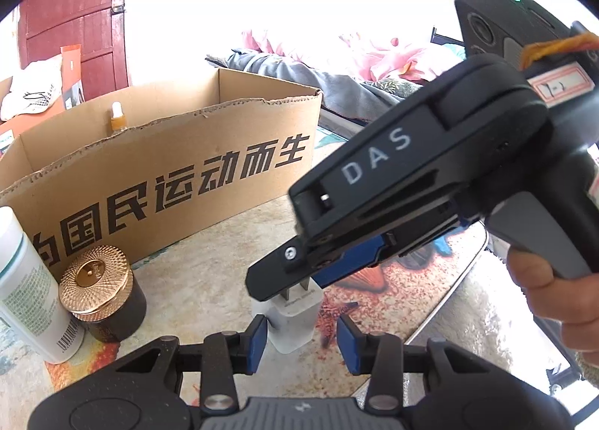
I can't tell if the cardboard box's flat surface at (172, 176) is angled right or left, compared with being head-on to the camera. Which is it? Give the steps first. Normal (right, down, forward): [0.65, 0.53, -0.54]
Result: Right.
